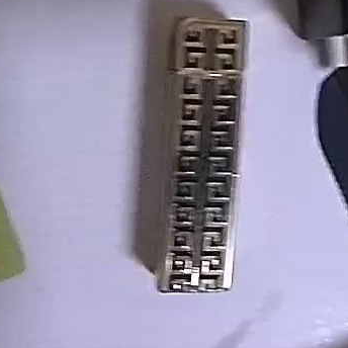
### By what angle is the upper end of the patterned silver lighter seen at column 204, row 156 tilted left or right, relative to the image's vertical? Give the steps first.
Ends: upper column 210, row 16; lower column 194, row 295
Result: 3 degrees right

